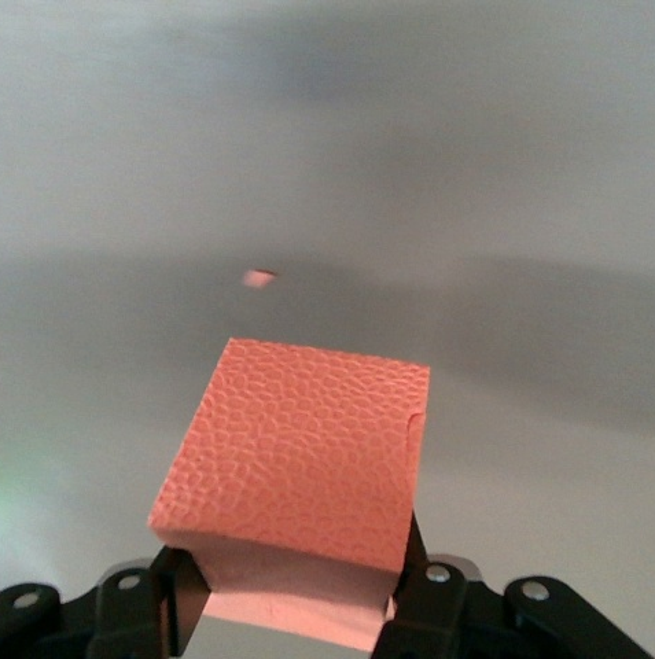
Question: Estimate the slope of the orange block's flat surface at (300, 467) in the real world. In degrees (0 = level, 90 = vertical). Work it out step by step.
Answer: Normal (right, down, forward): x=-0.03, y=-0.72, z=-0.69
Up: x=-0.34, y=0.51, z=-0.79
Result: 80 deg

